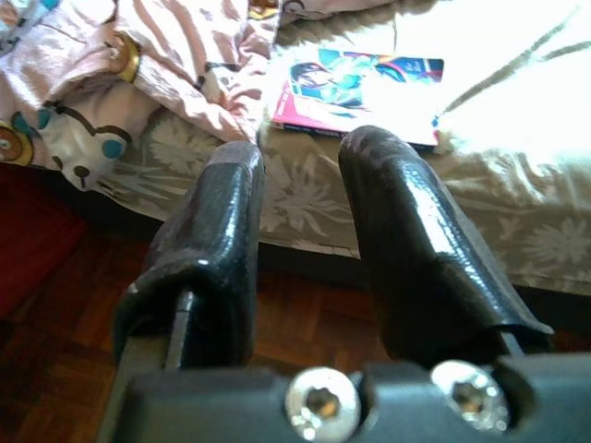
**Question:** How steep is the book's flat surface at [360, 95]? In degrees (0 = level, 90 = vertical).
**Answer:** 4°

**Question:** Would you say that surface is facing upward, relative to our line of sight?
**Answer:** yes

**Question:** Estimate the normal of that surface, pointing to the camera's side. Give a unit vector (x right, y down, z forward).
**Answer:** x=-0.06, y=-0.45, z=-0.89

